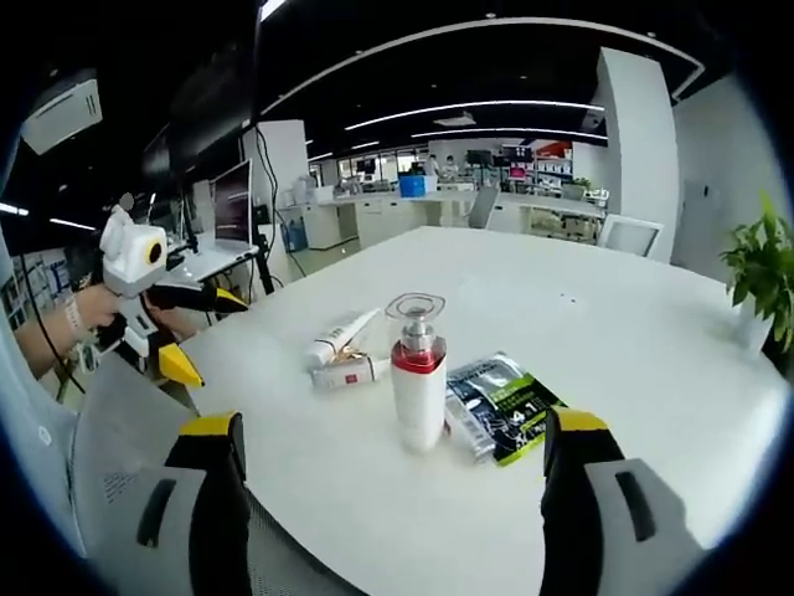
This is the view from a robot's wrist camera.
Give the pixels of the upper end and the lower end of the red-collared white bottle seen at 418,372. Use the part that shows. 415,293 and 420,451
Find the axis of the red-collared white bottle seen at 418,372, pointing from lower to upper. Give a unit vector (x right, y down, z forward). [-0.07, -0.94, -0.33]
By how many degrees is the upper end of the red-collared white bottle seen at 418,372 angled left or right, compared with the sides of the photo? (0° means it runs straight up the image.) 2° left.
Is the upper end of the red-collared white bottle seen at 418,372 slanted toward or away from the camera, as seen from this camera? Toward the camera.
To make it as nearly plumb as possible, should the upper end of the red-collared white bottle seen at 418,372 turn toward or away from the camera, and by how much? Turn it 7° toward the camera.
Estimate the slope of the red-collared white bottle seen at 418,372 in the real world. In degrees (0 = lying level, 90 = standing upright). 83°.
